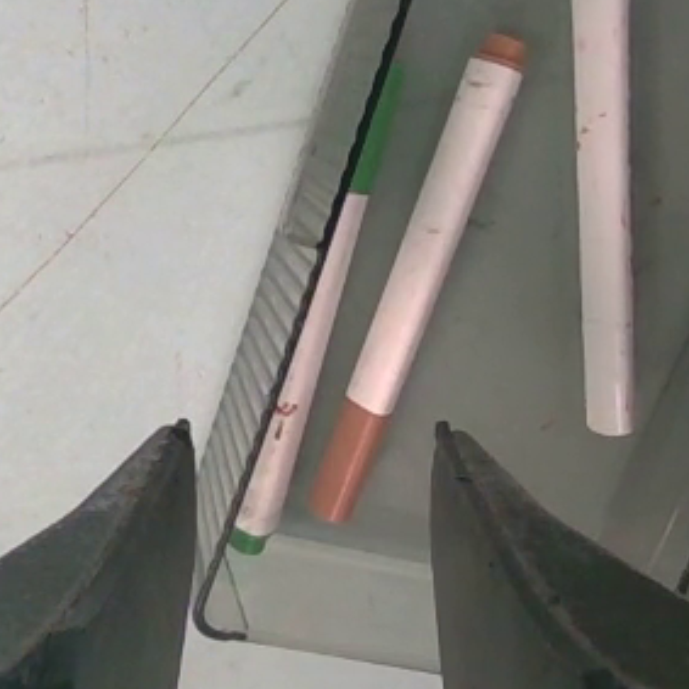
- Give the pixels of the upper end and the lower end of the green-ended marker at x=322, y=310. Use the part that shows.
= x=398, y=65 and x=246, y=554
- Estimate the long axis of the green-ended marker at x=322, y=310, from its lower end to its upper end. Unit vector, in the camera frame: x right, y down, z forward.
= (0.30, -0.95, -0.11)
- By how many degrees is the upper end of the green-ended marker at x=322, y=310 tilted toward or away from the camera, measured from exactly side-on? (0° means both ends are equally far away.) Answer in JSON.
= {"direction": "toward", "degrees": 5}
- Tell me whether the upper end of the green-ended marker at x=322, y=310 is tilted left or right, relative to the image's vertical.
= Right
